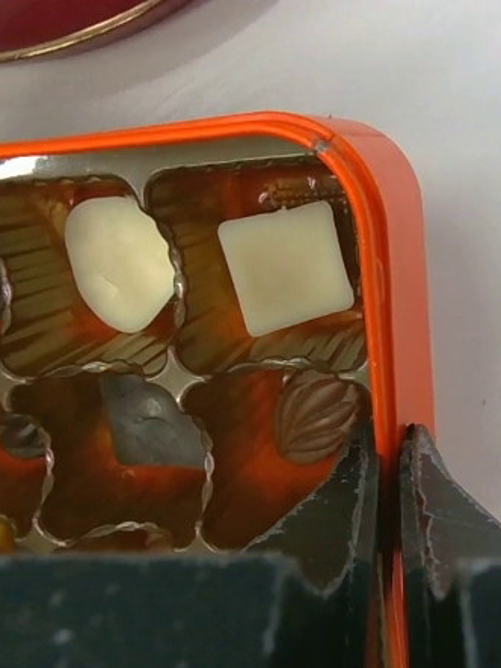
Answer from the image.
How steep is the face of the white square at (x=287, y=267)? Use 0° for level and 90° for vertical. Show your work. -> Normal (right, down, forward): x=-0.20, y=0.22, z=-0.96
Up: x=-0.20, y=0.05, z=-0.98
Result: 10°
